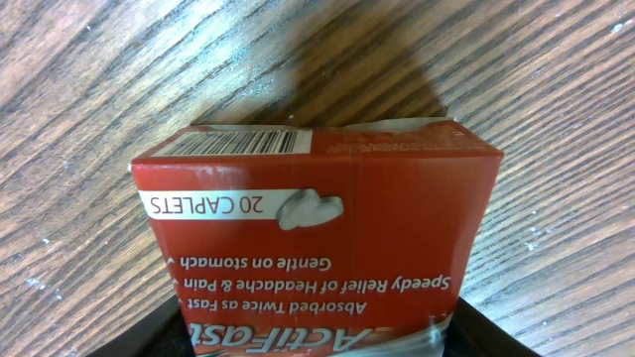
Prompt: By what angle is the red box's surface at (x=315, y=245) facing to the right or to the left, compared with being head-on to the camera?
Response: to the left by 2 degrees

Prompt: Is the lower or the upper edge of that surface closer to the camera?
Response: the upper edge

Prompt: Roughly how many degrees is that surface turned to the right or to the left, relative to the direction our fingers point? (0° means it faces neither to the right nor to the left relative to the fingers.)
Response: to the left by 2 degrees

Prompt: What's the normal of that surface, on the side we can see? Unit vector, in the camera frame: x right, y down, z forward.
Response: [-0.03, 0.33, -0.94]

